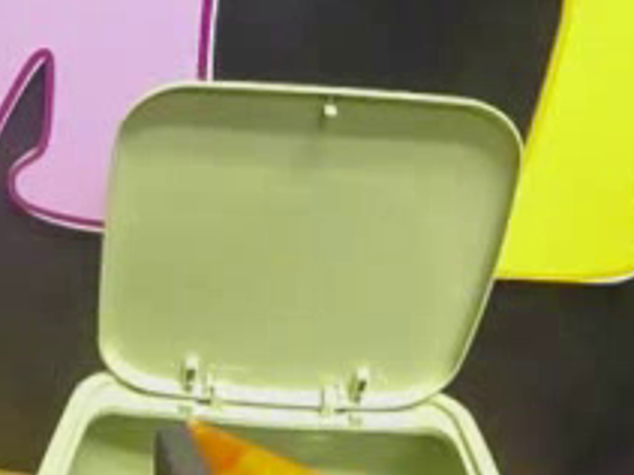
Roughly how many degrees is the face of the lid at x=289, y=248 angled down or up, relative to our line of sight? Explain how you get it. Normal (right, down, forward): x=0.06, y=0.49, z=-0.87
Result: down by 30°
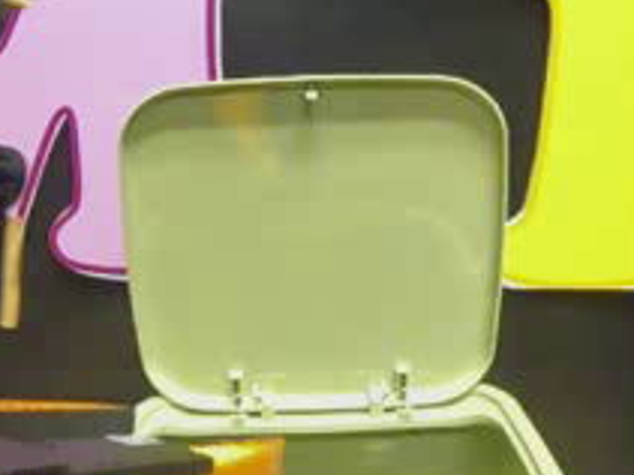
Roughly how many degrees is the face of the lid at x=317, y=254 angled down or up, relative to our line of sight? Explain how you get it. Normal (right, down, forward): x=0.04, y=0.33, z=-0.94
Result: down by 20°
